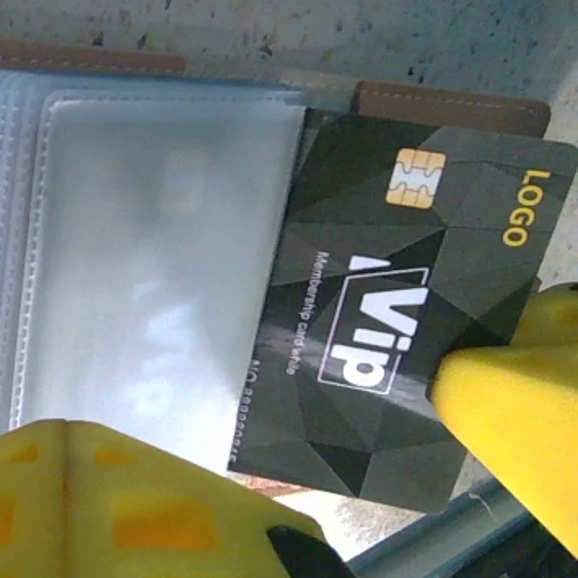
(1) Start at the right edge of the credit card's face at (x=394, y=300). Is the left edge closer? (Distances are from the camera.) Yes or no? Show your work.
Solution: Normal (right, down, forward): (0.25, 0.40, -0.88)
Result: Yes.
